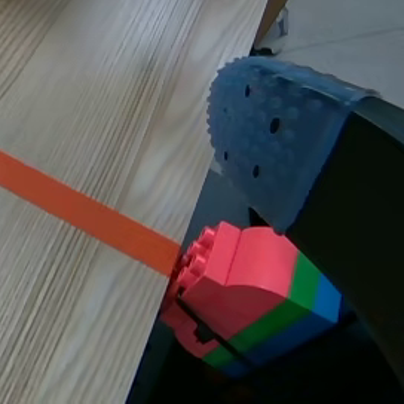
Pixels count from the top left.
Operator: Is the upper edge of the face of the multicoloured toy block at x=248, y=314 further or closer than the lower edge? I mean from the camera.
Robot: Closer
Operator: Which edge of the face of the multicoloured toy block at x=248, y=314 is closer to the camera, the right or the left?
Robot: Right
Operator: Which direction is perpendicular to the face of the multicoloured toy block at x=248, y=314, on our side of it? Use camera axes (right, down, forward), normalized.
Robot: (-0.25, 0.69, -0.68)
